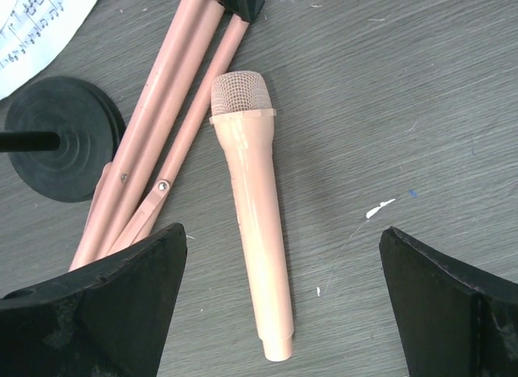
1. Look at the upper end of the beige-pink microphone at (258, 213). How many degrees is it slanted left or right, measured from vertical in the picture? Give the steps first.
Ends: upper (236, 71); lower (281, 360)
Result: left by 9°
